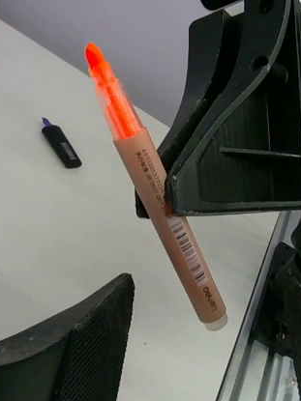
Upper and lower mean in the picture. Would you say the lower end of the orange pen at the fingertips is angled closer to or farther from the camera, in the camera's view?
Farther from the camera
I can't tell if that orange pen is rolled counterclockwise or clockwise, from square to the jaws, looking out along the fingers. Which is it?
Counterclockwise
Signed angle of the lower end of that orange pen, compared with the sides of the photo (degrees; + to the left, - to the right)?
-24
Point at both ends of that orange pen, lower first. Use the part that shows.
(217,329) and (88,44)
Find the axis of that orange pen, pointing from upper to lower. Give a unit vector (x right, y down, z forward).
(0.40, 0.87, 0.29)
